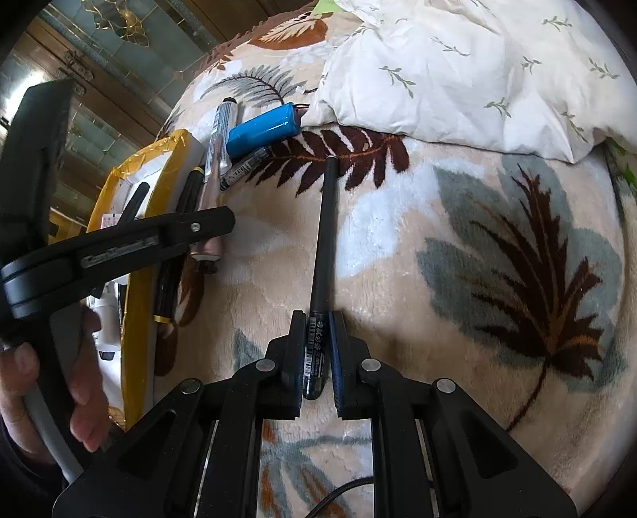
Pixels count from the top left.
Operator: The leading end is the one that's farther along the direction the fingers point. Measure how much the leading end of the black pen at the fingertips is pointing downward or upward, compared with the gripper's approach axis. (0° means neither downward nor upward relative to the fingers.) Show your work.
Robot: Ends: upper column 333, row 156; lower column 310, row 399
Axis, lower to upper (right, down, forward): [0.10, -0.95, 0.29]
Fingers: [-0.01, -0.25, 0.97]
Result: 58 degrees up
